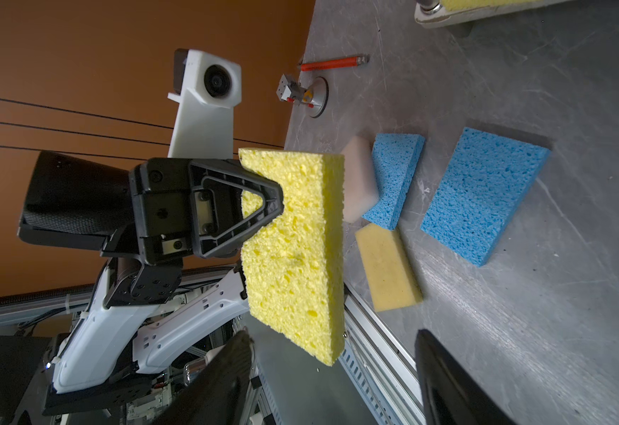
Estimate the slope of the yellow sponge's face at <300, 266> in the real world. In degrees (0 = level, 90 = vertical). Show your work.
Normal (right, down, forward): x=-0.63, y=0.26, z=-0.73
Up: x=-0.83, y=0.02, z=-0.56
Result: 21°

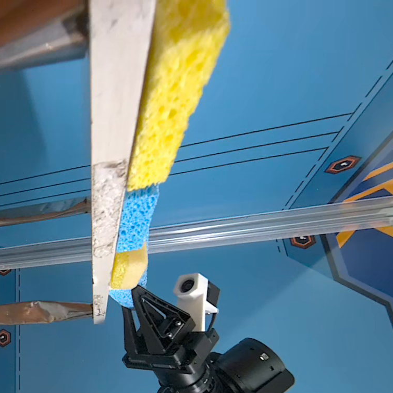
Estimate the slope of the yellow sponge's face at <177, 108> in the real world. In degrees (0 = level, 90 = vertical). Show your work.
Normal (right, down, forward): x=0.19, y=0.90, z=-0.40
Up: x=0.96, y=-0.09, z=0.25
Result: 90°

